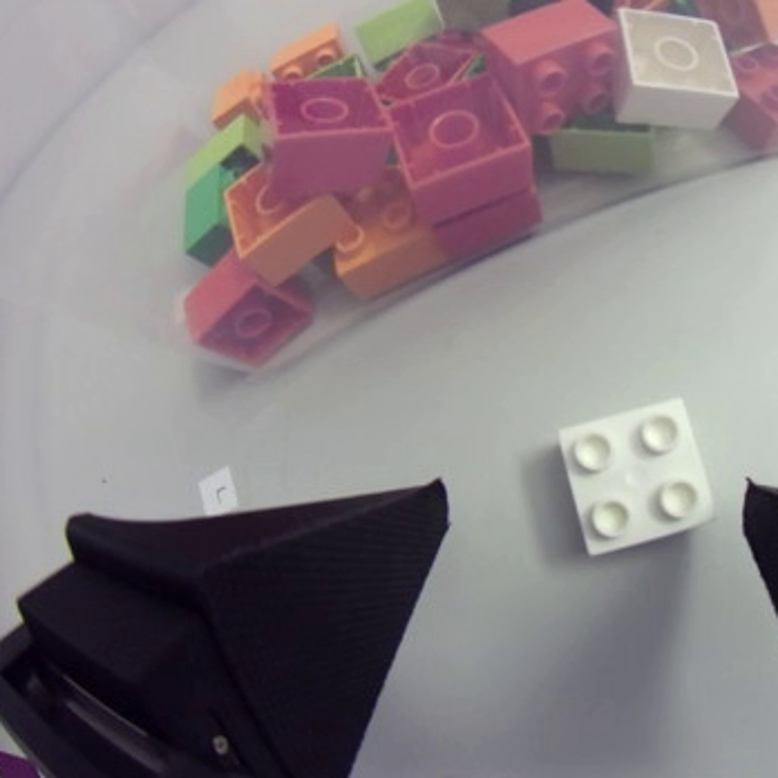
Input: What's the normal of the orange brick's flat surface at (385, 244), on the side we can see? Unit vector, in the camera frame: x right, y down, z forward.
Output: (0.33, 0.89, -0.30)
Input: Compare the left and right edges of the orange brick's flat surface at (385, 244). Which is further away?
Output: the right edge
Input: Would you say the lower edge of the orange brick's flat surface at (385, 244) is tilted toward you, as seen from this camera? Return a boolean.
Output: false
